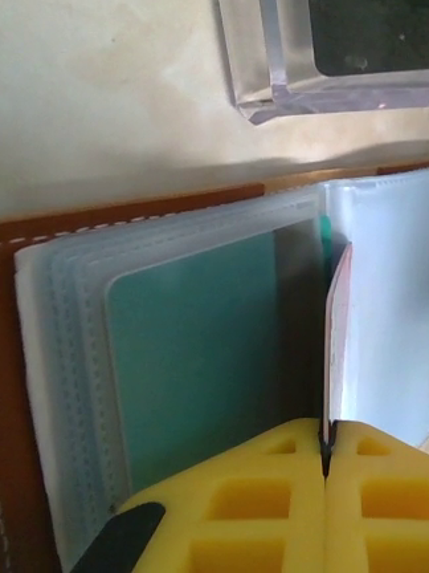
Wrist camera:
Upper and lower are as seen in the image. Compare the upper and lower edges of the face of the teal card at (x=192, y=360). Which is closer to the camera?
the upper edge

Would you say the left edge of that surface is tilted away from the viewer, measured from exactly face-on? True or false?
false

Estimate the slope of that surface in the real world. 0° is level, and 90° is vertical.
4 degrees

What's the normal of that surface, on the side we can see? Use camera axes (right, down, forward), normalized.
[0.68, 0.16, -0.72]

